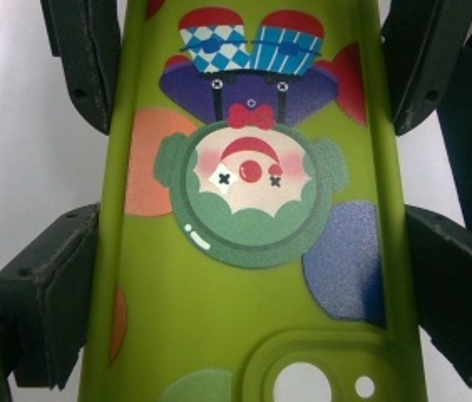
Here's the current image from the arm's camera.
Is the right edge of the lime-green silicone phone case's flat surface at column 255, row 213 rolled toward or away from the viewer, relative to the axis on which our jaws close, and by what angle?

Away from the viewer by 1°.

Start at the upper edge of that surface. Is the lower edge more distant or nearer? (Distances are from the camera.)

Nearer.

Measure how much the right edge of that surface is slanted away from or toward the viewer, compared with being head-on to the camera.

Away from the viewer by 7°.

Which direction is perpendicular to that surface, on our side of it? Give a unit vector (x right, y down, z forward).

[0.07, -0.28, -0.96]

